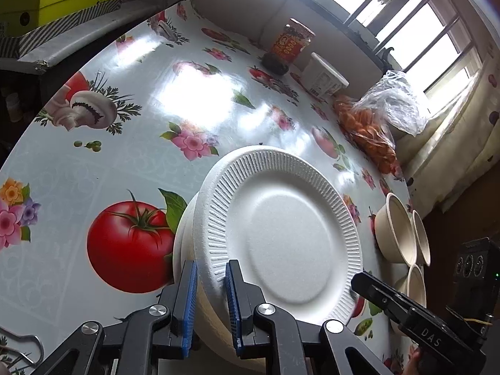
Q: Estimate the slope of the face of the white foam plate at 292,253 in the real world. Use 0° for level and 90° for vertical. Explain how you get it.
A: Normal (right, down, forward): x=0.53, y=-0.47, z=-0.71
Up: x=0.53, y=-0.49, z=-0.69
Result: 2 deg
